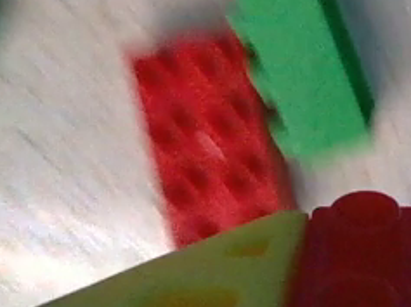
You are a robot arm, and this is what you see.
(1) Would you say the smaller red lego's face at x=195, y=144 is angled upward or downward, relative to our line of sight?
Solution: downward
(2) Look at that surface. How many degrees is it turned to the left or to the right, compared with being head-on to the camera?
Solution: to the left by 17°
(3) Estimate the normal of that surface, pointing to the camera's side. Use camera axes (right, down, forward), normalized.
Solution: x=-0.27, y=0.26, z=-0.93
